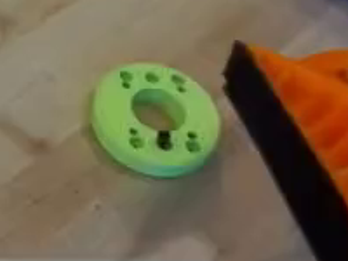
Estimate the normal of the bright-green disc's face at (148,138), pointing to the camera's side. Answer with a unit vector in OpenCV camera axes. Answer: [0.30, -0.54, -0.78]
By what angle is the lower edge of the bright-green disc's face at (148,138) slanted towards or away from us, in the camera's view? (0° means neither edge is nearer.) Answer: 34 degrees towards
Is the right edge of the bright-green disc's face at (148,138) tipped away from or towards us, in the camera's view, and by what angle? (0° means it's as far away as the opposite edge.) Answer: 19 degrees away
